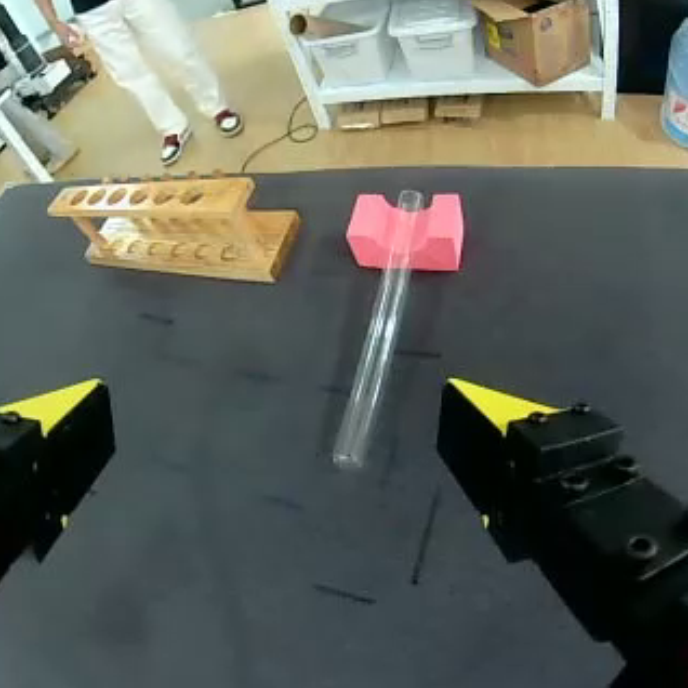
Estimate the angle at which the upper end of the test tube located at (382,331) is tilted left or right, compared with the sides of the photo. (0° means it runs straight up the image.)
13° right
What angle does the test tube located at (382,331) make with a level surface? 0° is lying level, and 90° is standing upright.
8°
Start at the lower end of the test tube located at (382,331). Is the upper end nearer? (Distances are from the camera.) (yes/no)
no
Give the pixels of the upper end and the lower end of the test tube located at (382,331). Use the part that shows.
(412,190) and (345,469)
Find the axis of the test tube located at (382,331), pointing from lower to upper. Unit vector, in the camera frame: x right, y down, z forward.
(0.25, -0.93, 0.27)
